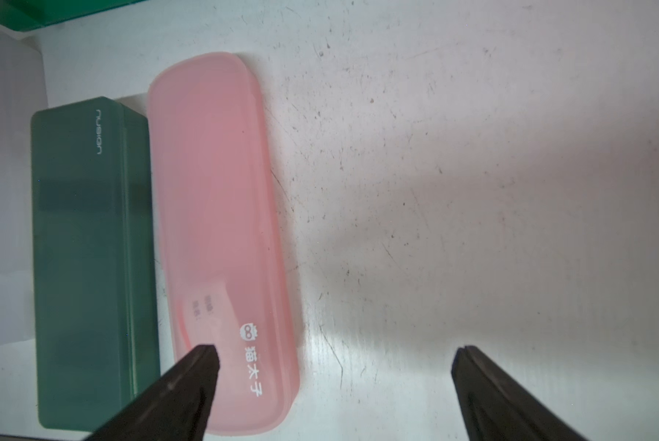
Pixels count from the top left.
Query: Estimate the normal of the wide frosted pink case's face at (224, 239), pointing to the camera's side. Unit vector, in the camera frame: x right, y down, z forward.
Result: [-0.19, -0.03, -0.98]
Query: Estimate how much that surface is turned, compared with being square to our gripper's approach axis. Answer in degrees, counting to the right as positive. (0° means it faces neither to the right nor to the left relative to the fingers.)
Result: -8
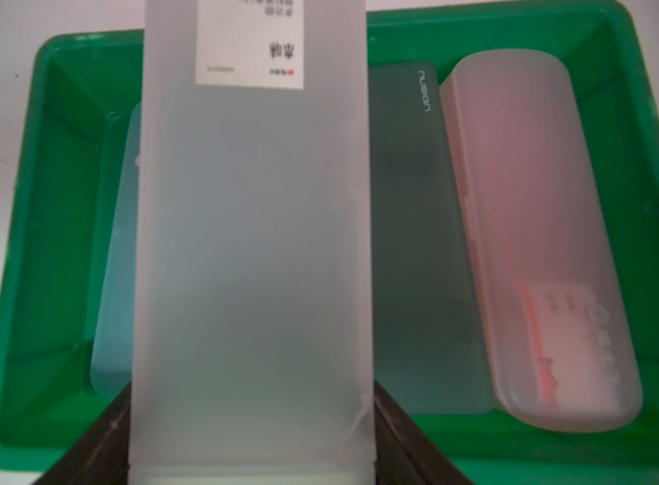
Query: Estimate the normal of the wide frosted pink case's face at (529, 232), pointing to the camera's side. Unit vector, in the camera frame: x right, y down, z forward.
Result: [0.15, -0.19, -0.97]
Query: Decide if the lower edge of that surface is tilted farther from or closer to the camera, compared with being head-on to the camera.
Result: closer to the camera
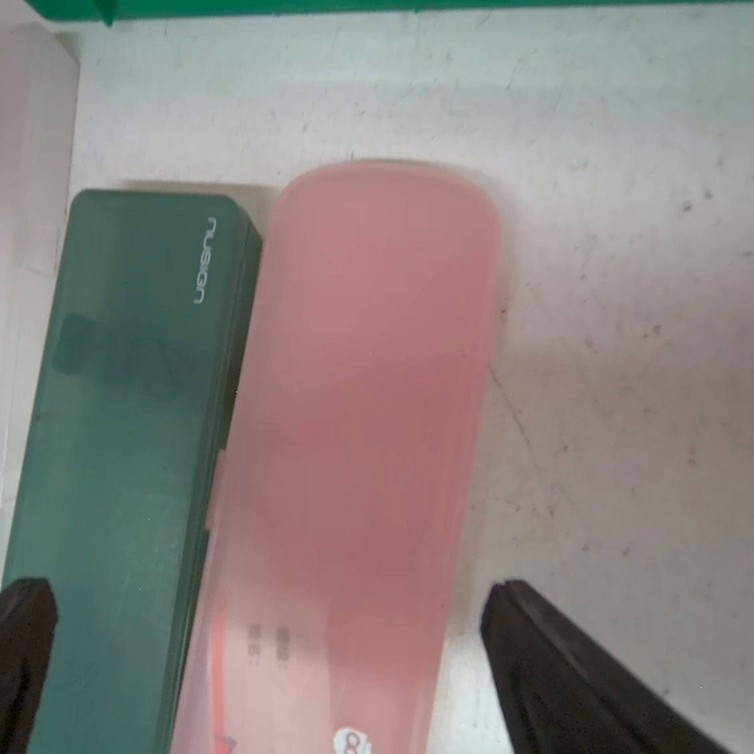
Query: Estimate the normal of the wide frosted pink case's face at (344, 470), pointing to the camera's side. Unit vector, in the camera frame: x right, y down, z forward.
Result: [-0.07, -0.06, -1.00]
